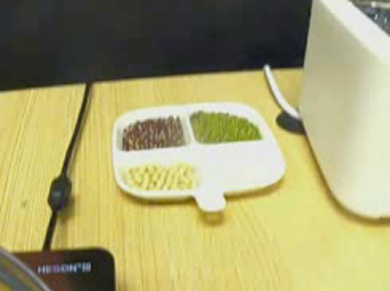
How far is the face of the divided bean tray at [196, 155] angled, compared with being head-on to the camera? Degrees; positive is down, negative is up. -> -54
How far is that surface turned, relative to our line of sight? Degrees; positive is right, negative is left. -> -6
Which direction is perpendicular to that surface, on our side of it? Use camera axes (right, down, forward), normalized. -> [-0.06, -0.82, -0.57]
